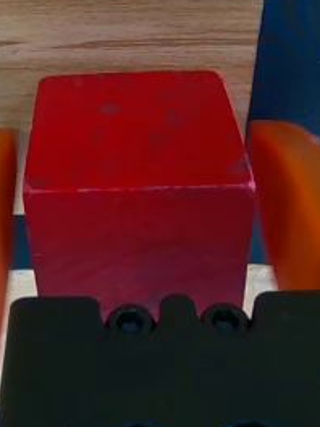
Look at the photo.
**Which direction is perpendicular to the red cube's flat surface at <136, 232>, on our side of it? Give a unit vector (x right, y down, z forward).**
[0.06, 0.64, -0.77]

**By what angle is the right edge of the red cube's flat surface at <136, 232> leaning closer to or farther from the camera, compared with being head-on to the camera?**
farther from the camera by 2°

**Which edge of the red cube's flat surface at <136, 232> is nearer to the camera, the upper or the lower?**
the upper edge

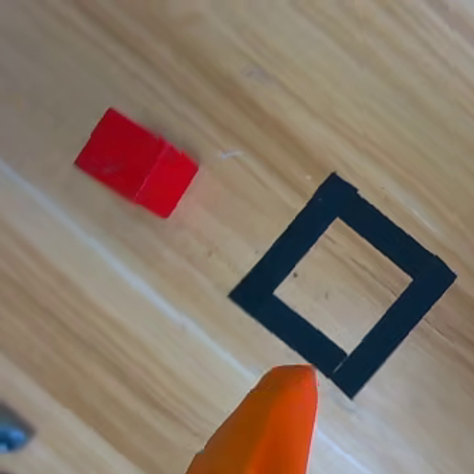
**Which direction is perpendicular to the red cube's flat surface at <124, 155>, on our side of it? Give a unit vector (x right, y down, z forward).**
[-0.33, -0.17, -0.93]

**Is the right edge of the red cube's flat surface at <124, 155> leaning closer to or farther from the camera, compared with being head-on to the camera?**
closer to the camera

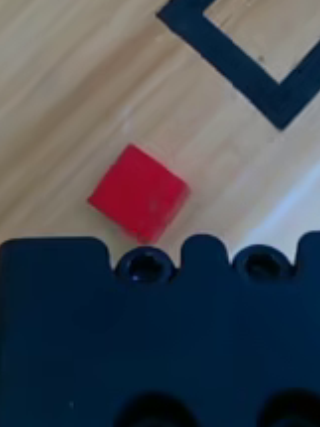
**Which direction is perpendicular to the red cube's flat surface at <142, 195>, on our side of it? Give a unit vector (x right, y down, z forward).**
[-0.07, -0.05, -1.00]

